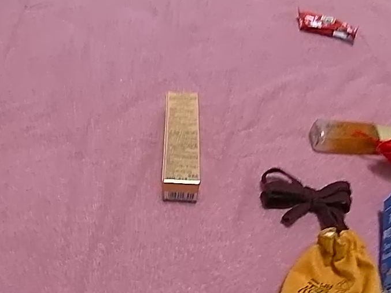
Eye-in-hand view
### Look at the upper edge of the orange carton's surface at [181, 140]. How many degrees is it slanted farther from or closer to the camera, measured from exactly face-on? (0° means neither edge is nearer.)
farther from the camera by 40°

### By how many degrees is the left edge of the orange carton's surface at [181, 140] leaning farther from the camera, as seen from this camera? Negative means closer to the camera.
-1

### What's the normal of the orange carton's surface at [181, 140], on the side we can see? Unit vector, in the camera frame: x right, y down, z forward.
x=0.05, y=-0.62, z=-0.78

